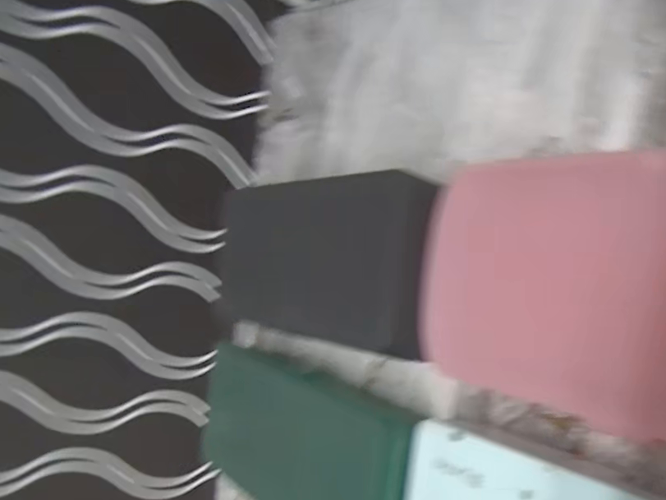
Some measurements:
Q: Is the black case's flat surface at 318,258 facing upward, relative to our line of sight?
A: Yes.
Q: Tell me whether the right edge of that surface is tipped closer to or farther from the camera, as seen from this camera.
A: Closer to the camera.
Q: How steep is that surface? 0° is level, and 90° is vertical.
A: 2°.
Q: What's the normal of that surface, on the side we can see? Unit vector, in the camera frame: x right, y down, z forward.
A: (-0.90, -0.19, -0.39)
